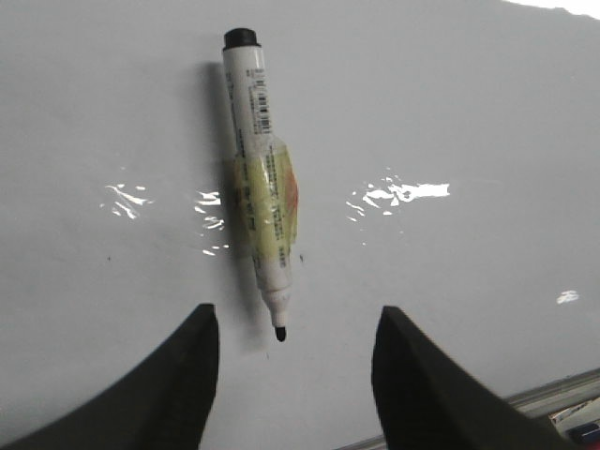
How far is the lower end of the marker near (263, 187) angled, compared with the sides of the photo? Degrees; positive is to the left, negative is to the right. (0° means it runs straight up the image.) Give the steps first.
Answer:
Ends: lower (283, 340); upper (241, 28)
Result: -8
